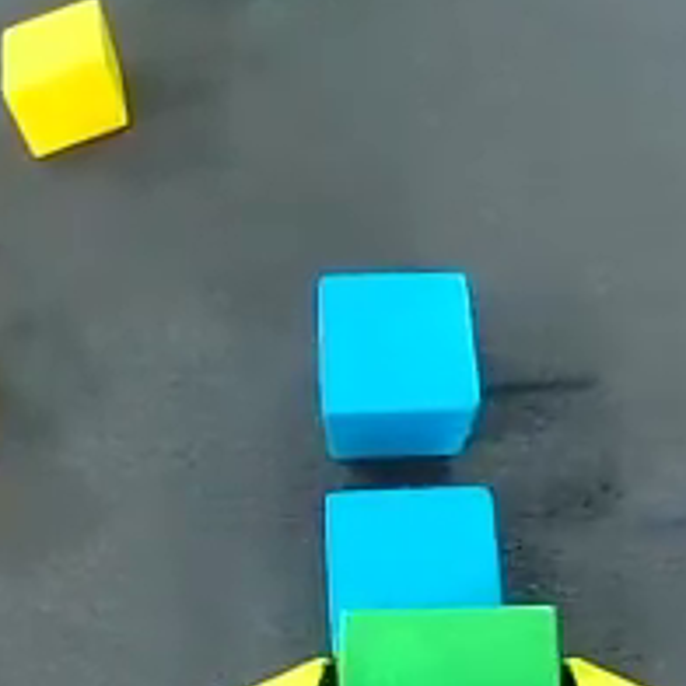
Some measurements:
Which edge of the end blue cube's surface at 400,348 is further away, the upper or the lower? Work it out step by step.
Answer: Normal (right, down, forward): (-0.09, -0.42, -0.90)
Result: the upper edge
